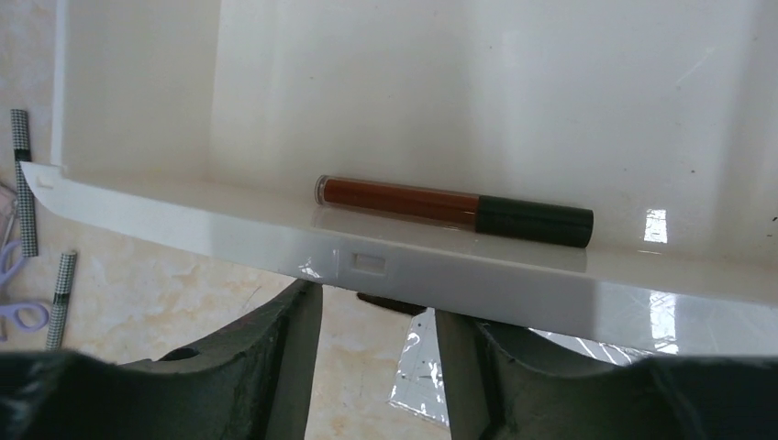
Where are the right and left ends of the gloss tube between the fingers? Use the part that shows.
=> (x=591, y=232) and (x=315, y=186)
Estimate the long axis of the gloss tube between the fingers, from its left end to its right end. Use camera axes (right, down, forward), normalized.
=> [0.94, 0.17, -0.30]
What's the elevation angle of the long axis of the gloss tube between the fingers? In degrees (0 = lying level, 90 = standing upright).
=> 1°.
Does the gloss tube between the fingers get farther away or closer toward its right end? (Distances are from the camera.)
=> Closer.
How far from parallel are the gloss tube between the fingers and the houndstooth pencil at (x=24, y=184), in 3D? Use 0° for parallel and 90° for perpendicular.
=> 77°.
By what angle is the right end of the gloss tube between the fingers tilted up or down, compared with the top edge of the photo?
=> 9° down.
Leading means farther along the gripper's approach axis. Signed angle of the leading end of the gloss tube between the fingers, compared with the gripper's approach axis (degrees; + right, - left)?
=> -71
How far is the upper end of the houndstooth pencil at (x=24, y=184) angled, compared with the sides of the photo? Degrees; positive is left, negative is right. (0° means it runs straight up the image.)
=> 5
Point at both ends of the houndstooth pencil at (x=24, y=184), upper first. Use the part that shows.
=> (x=17, y=109) and (x=29, y=257)
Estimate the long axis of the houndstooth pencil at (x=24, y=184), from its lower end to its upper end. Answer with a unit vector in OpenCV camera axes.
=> [-0.07, -1.00, -0.01]
